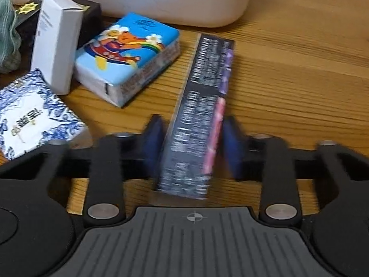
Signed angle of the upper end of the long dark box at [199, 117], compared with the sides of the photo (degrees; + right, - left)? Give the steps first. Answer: Ends: upper [217, 37]; lower [179, 196]
Result: 13
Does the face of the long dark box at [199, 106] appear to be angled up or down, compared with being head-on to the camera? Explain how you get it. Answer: Normal (right, down, forward): x=0.01, y=-0.52, z=-0.85
Result: up
